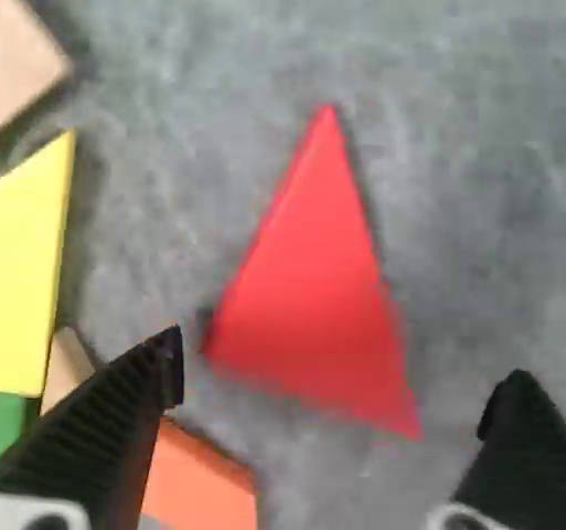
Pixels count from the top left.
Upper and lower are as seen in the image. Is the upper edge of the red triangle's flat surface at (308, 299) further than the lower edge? nope
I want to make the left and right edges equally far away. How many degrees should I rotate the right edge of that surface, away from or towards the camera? turn it 14 deg towards the camera
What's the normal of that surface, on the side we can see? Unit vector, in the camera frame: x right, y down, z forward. (0.18, 0.36, -0.91)
